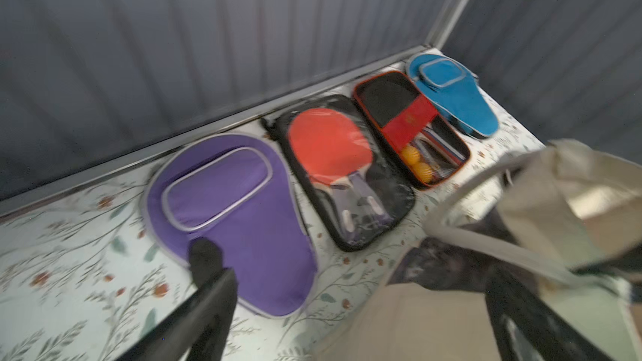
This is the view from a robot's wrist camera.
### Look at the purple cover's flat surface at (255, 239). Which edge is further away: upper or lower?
Upper

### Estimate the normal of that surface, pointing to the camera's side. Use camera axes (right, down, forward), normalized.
x=0.19, y=-0.38, z=-0.90

